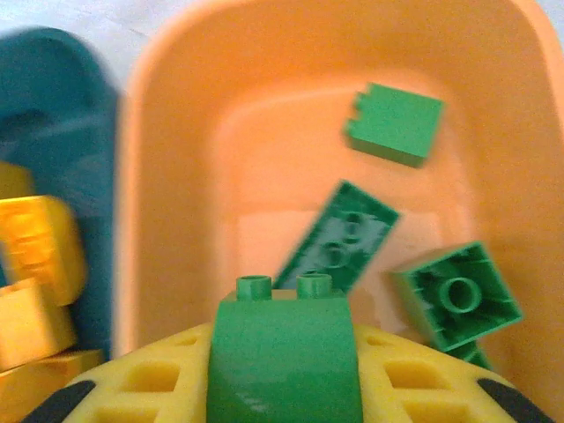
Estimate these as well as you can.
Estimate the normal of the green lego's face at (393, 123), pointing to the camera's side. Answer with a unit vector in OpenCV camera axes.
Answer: x=-0.18, y=-0.18, z=-0.97
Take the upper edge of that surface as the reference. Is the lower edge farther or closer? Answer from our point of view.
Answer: closer
